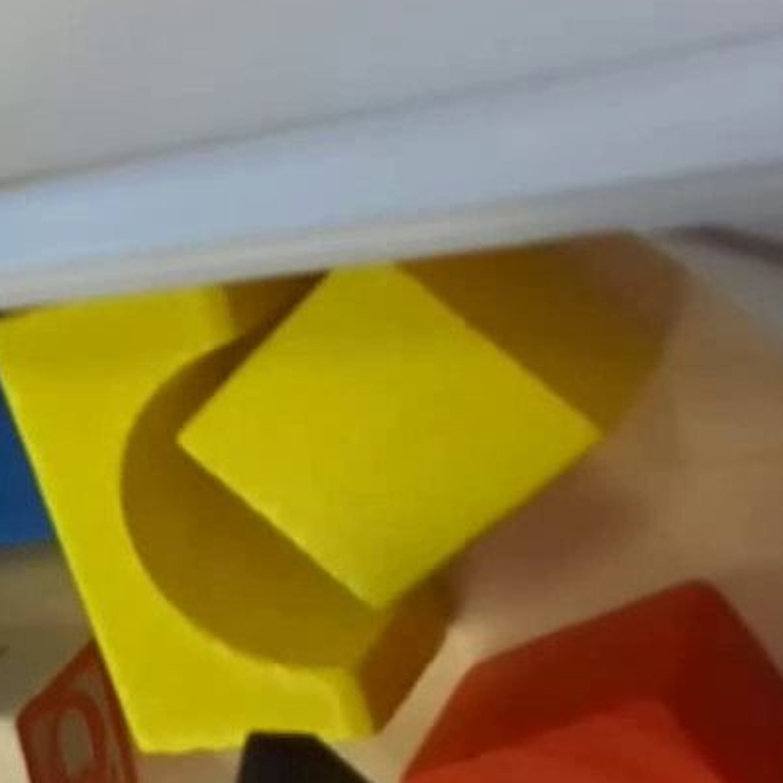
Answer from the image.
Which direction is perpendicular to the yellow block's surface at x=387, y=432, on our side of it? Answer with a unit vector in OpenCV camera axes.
[-0.15, 0.28, -0.95]
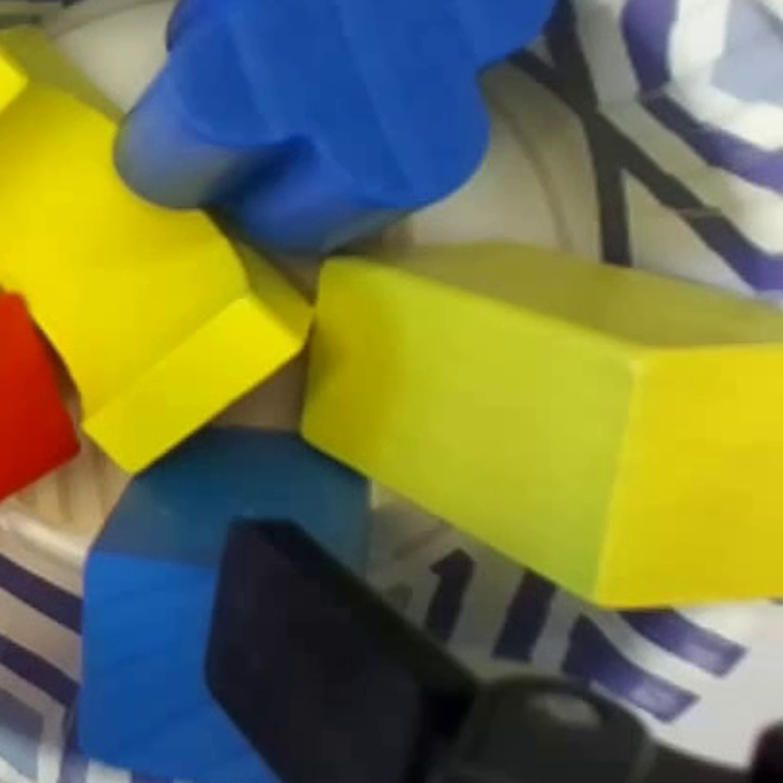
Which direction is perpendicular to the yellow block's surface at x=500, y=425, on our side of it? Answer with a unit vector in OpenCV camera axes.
[-0.85, 0.06, -0.53]
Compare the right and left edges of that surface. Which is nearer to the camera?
Right
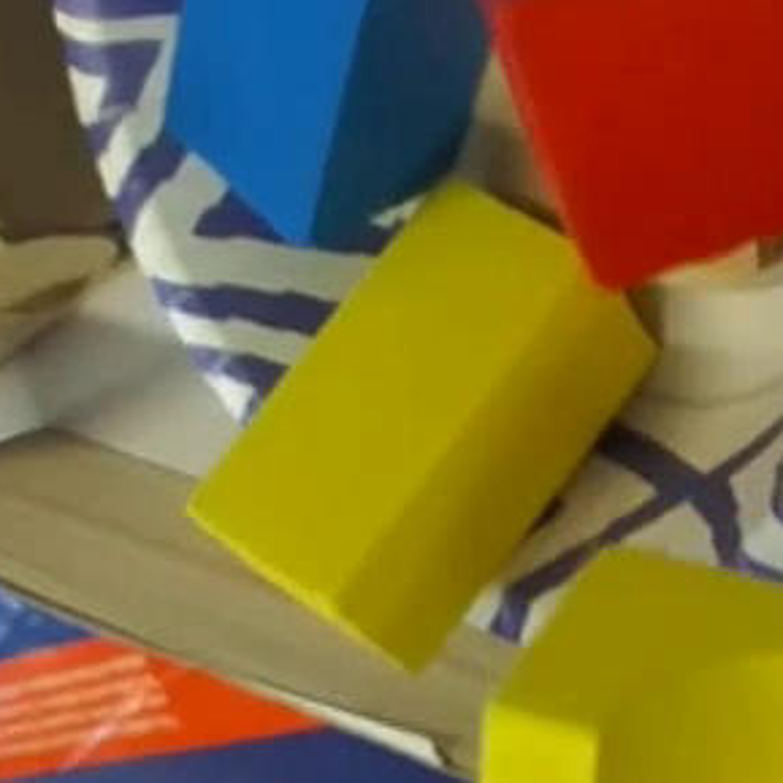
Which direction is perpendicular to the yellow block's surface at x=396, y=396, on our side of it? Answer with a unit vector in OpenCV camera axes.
[-0.36, -0.39, -0.85]
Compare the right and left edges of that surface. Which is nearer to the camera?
Right
